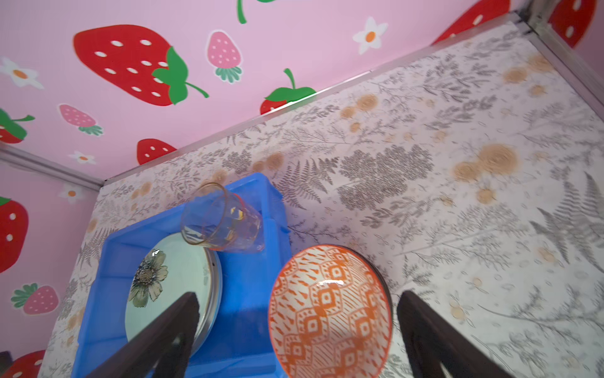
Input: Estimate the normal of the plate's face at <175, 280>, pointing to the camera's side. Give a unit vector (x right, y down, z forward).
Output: [-0.36, -0.34, -0.87]
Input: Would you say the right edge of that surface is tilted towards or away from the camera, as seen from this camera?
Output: towards the camera
